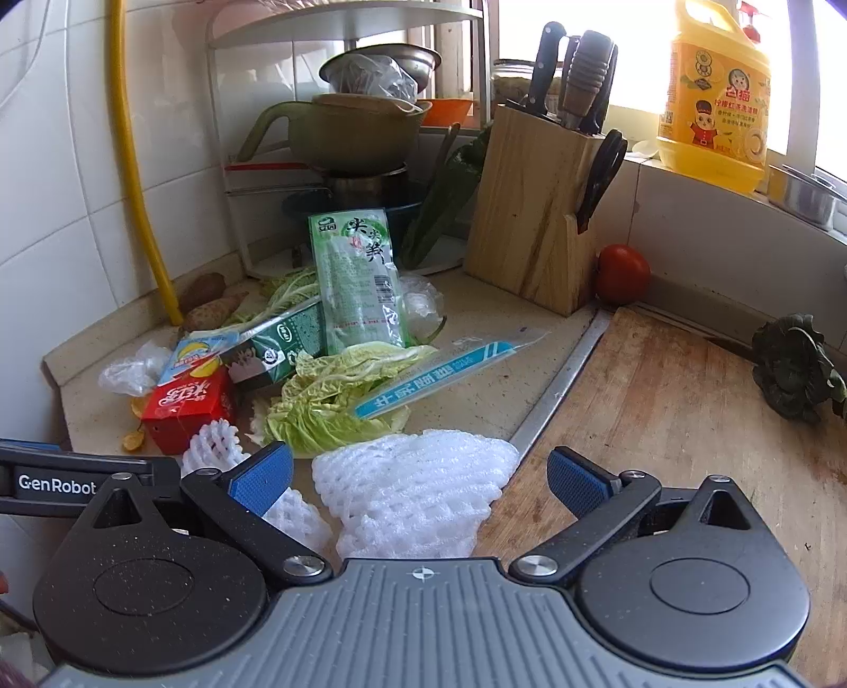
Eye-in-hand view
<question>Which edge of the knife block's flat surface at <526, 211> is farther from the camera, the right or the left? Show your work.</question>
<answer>Normal (right, down, forward): [-0.73, 0.40, -0.55]
Result: left</answer>
